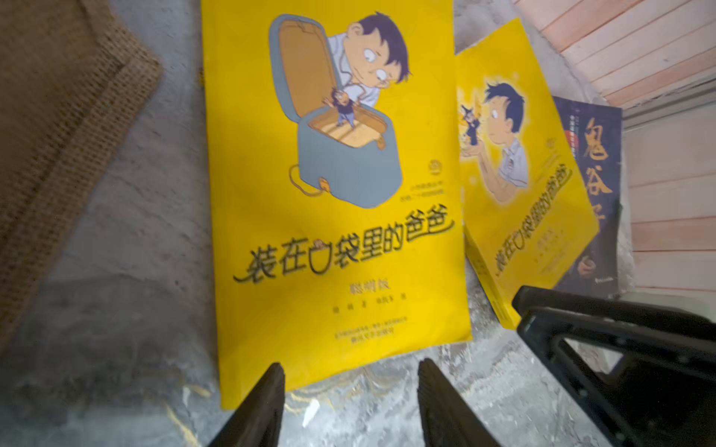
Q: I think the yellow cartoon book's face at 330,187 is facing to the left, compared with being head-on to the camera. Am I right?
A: nope
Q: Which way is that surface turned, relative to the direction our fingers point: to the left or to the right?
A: right
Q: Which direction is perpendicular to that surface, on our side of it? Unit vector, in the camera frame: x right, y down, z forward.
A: x=0.41, y=-0.05, z=-0.91
